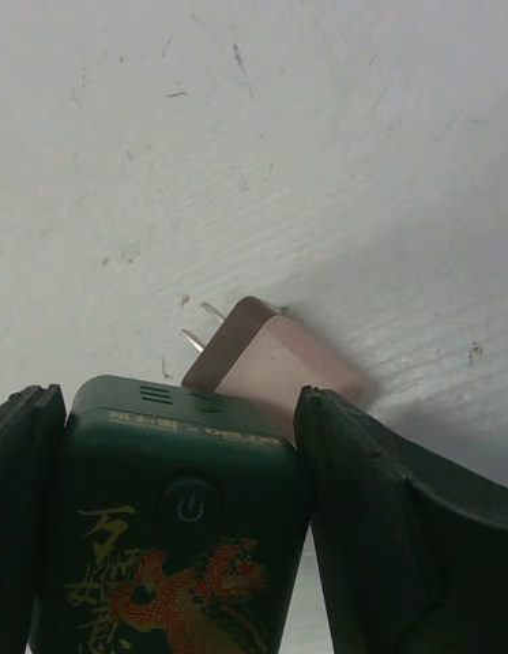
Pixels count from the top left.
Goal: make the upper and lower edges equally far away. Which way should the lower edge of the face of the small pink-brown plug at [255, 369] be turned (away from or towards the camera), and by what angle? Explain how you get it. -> Normal (right, down, forward): [-0.43, -0.16, -0.89]
Result: Turn it away from the camera by 6°.
